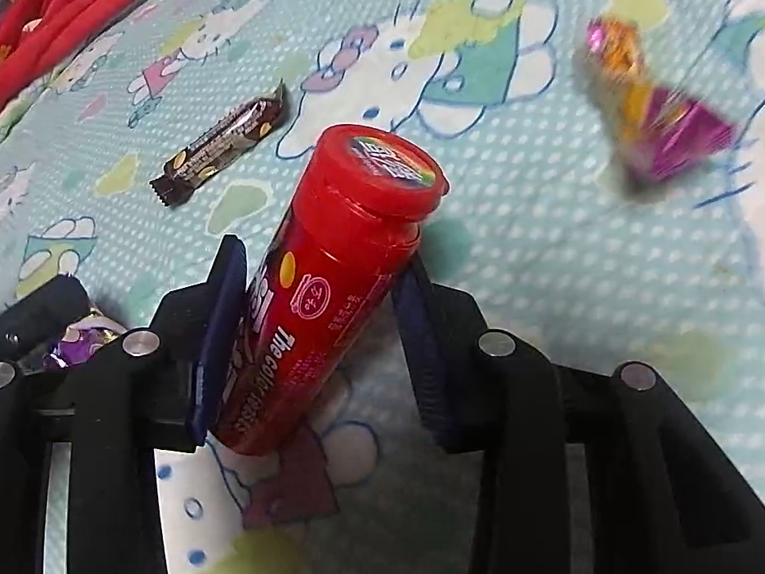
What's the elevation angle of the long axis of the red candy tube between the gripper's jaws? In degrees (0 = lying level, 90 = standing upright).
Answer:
32°.
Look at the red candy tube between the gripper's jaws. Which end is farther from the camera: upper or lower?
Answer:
The lower end.
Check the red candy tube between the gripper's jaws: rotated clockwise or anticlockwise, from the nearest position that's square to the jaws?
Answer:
Clockwise.
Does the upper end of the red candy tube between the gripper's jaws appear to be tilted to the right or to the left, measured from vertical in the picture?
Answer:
To the right.
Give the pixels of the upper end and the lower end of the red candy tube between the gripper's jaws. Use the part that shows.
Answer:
column 399, row 137 and column 231, row 453
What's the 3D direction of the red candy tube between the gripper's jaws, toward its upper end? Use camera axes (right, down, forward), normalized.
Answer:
(0.43, -0.76, -0.48)
